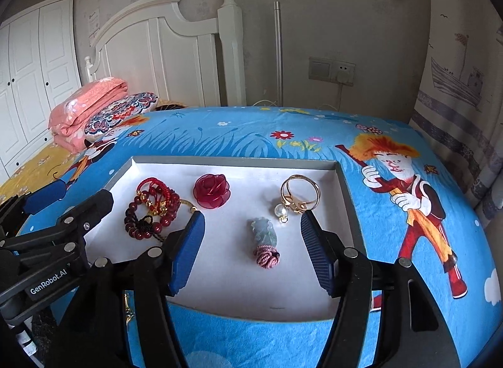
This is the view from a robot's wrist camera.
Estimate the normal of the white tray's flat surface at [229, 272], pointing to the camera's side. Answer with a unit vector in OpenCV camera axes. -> [-0.06, -0.71, -0.70]
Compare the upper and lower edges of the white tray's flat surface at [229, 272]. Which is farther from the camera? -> upper
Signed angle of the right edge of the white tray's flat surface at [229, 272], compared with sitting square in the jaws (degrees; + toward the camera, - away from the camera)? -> 4
